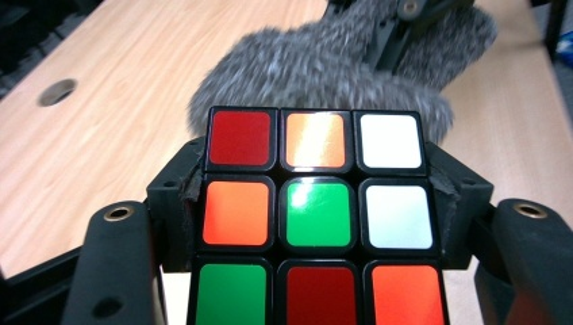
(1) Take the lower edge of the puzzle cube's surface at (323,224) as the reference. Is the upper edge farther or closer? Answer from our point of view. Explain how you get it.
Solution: Normal (right, down, forward): [0.00, -0.39, -0.92]
Result: farther
